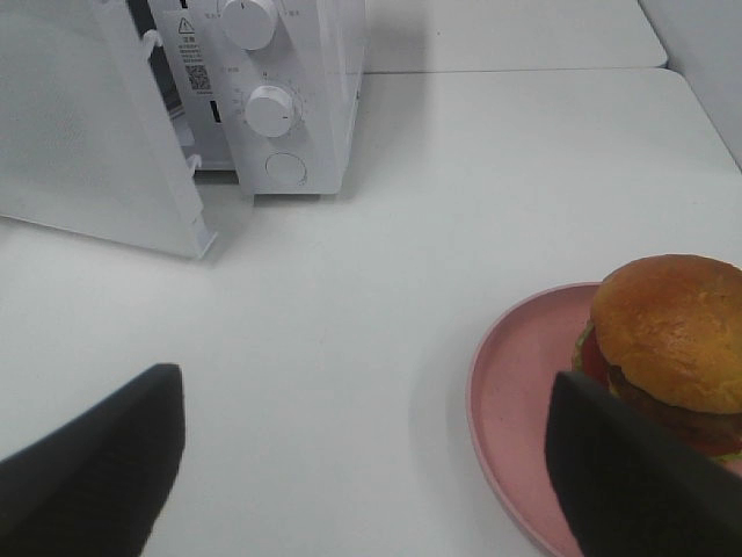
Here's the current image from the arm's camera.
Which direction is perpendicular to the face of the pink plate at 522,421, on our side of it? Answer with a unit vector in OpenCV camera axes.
[-0.02, -0.65, -0.76]
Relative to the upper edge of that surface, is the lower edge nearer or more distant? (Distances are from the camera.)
nearer
